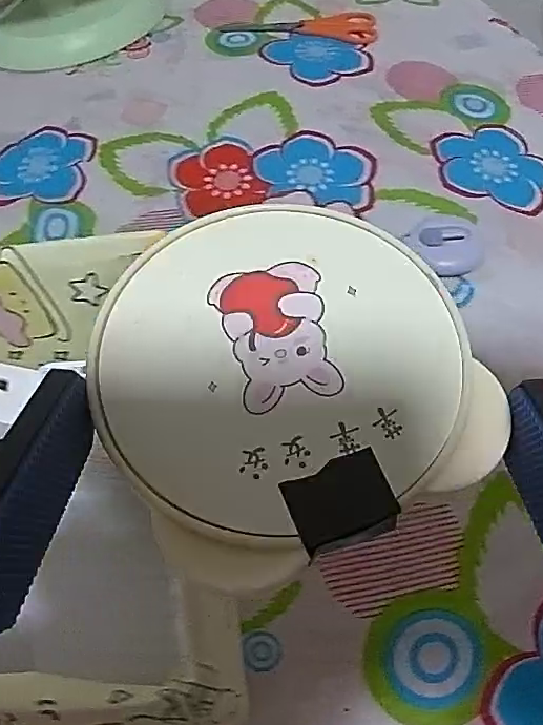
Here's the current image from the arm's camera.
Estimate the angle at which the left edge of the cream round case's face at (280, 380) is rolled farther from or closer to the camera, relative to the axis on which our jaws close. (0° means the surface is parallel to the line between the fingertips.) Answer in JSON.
{"direction": "closer", "degrees": 1}

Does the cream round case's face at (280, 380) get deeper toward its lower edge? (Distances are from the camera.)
no

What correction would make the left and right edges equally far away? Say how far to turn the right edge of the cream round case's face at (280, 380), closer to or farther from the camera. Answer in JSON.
{"turn": "closer", "degrees": 1}

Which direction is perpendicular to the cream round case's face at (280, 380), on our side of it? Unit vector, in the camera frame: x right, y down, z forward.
(0.00, -0.43, -0.90)

